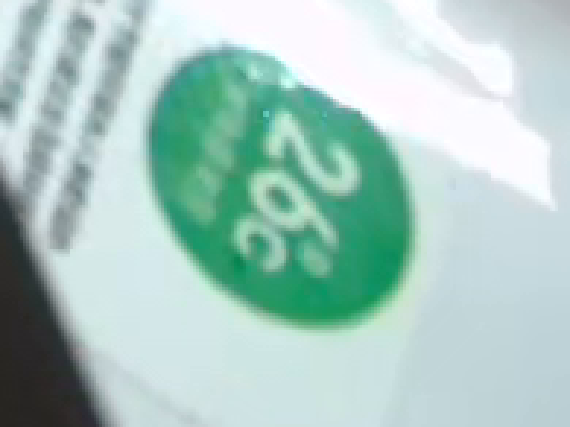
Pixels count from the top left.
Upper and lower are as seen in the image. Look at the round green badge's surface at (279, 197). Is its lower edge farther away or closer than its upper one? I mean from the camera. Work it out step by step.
Normal (right, down, forward): (-0.20, 0.56, -0.80)
Result: farther away

